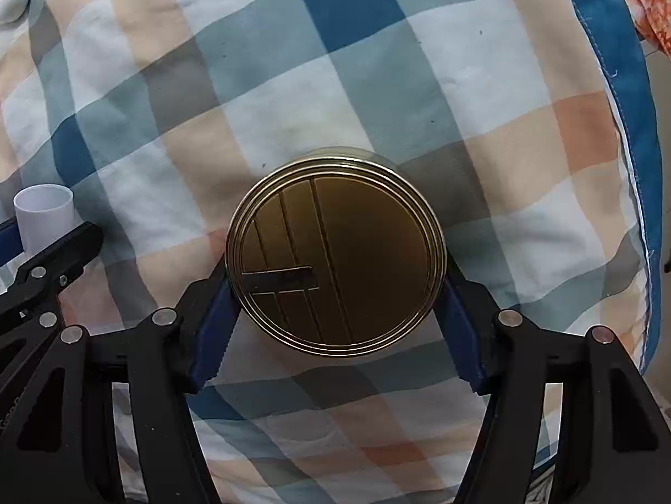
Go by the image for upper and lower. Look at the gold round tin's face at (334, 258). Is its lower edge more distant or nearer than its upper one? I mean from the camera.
more distant
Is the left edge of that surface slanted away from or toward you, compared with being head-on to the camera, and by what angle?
away by 5 degrees
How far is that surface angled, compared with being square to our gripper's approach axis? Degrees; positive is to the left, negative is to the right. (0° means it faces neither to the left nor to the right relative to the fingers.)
5
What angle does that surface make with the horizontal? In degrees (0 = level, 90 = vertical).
3 degrees
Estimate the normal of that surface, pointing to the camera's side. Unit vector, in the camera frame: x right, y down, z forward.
(-0.08, 0.37, -0.92)
